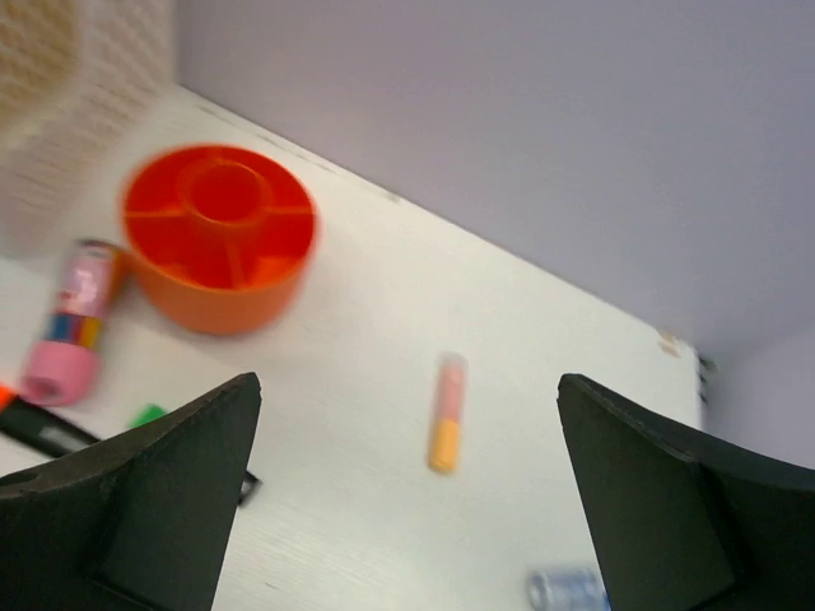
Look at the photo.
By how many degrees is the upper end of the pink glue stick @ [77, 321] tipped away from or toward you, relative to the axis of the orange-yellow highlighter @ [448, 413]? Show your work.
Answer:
Ends: upper [102, 241]; lower [50, 406]
Axis, lower to upper (right, down, forward): x=0.00, y=-0.89, z=0.45
Other ends: upper [454, 355]; lower [441, 472]
Other axis, lower to upper: x=0.15, y=-0.75, z=0.64
Result: 5° toward
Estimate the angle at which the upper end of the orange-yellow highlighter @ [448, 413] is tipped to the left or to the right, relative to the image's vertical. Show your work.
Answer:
Ends: upper [454, 355]; lower [441, 472]
Result: 6° right
